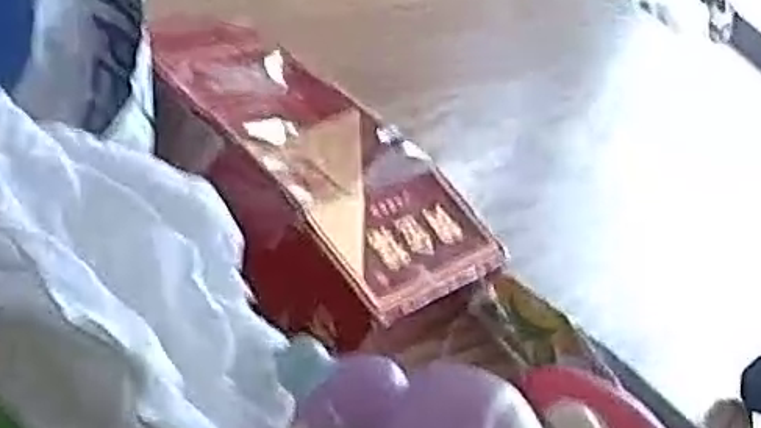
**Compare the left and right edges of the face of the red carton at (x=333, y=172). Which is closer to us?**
left

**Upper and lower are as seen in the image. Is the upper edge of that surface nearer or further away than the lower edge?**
further away

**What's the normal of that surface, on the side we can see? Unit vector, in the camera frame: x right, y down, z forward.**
x=0.47, y=-0.73, z=-0.50

